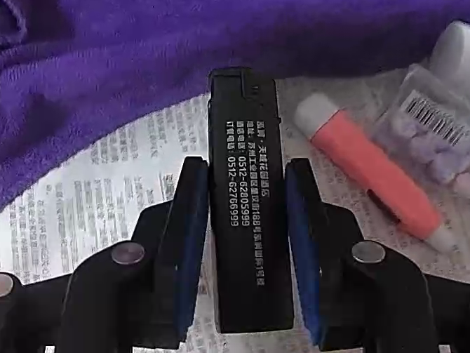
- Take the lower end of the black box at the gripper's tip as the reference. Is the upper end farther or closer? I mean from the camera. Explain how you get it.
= Ends: upper <237, 67>; lower <259, 332>
Axis, lower to upper (right, down, forward): [-0.07, -0.96, 0.26]
Result: Farther
